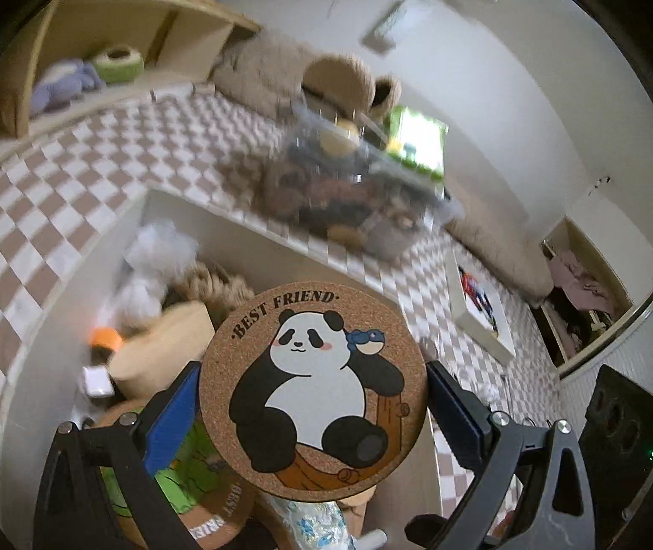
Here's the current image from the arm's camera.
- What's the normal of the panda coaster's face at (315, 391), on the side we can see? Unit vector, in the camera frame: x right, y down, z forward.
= x=0.08, y=-0.54, z=-0.84
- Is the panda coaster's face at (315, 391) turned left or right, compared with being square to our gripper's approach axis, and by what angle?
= 2° right
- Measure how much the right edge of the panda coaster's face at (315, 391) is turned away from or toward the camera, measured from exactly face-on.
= 3° away
